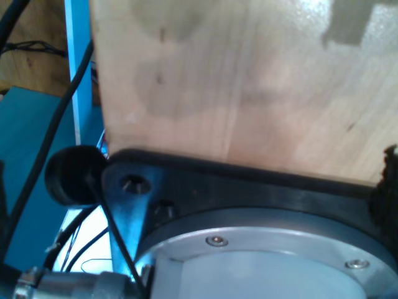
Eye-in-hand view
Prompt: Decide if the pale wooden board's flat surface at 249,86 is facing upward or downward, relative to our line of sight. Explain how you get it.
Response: Normal (right, down, forward): [-0.11, 0.71, -0.70]
Result: Downward.

